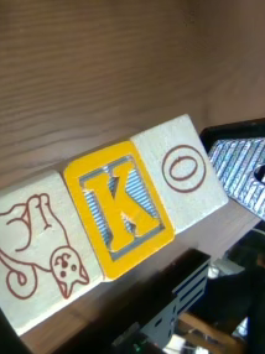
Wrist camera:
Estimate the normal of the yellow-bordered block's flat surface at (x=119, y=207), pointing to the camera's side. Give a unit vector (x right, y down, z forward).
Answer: [0.67, -0.13, -0.73]
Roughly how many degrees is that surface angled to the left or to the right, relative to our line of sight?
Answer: Right by 41°
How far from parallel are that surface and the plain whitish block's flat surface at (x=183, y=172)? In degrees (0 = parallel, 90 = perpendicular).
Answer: 3°
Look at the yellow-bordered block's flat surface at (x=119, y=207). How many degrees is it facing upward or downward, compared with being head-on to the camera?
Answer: Up by 5°
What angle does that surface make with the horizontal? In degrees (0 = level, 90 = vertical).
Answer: 33°
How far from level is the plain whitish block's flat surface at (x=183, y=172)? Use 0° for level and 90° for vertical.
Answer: 36°
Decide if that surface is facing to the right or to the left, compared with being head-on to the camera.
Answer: Right
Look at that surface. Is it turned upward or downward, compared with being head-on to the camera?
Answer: Up
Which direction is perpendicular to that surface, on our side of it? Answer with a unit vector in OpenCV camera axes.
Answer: [0.63, -0.15, -0.76]
